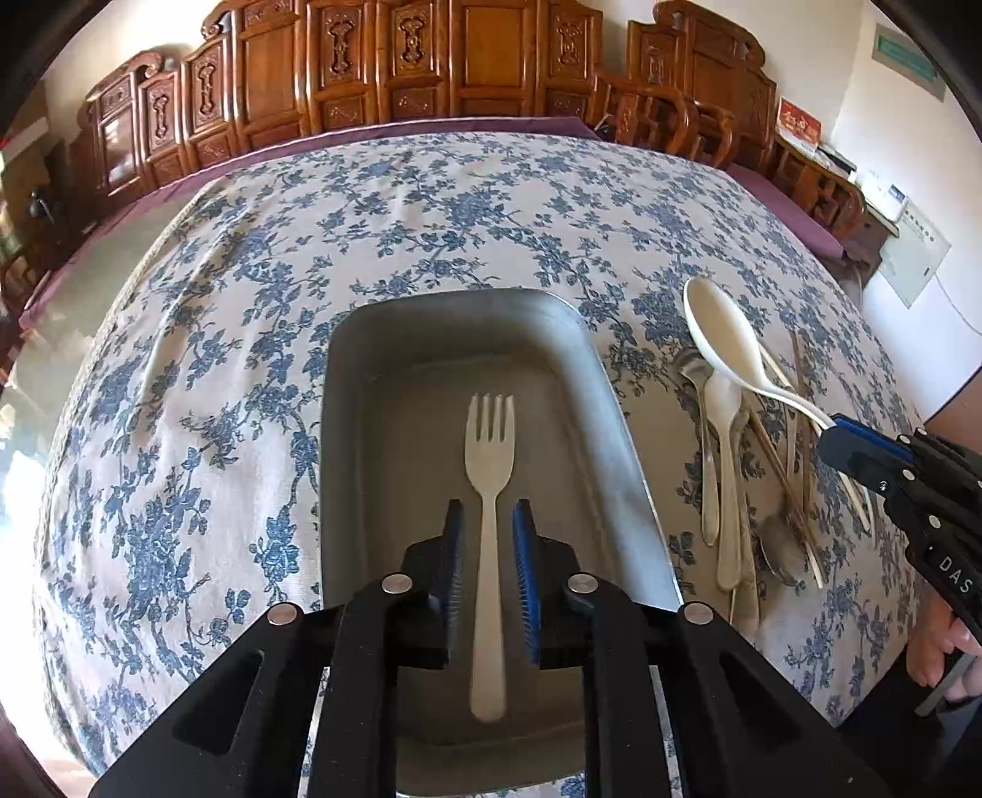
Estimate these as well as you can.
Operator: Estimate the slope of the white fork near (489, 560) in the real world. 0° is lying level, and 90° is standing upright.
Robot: 1°
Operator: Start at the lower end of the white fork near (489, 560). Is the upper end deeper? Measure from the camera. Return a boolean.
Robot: true
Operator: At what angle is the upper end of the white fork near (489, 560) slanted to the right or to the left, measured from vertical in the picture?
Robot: 0°
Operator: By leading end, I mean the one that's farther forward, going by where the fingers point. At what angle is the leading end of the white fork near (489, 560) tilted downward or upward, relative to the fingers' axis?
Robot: upward by 45°
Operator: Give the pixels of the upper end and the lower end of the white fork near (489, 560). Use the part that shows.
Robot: (490, 395) and (488, 722)
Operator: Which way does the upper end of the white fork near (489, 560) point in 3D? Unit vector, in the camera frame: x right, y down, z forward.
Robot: [0.01, -0.84, 0.54]
